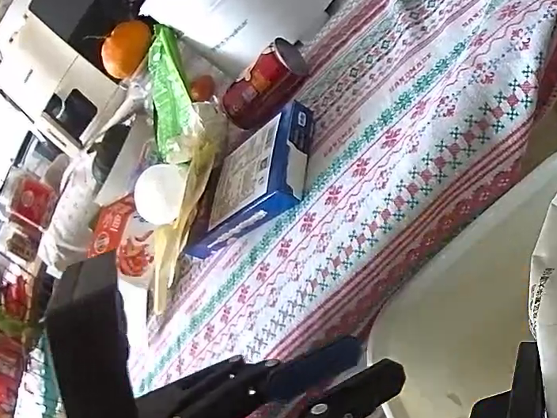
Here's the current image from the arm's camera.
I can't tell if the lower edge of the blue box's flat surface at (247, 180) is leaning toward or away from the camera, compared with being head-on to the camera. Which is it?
toward
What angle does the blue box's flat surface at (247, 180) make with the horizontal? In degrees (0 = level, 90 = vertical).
3°
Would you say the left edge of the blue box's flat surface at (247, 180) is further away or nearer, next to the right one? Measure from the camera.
further away
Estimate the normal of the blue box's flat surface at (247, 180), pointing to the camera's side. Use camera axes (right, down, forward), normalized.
(-0.78, -0.39, -0.48)
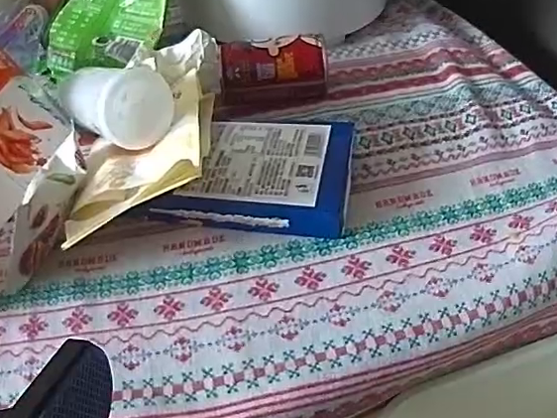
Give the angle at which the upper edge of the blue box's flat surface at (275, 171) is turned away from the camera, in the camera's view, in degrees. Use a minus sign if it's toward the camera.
47
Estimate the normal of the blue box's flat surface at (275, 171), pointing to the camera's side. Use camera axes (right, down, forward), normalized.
(-0.08, -0.69, -0.72)
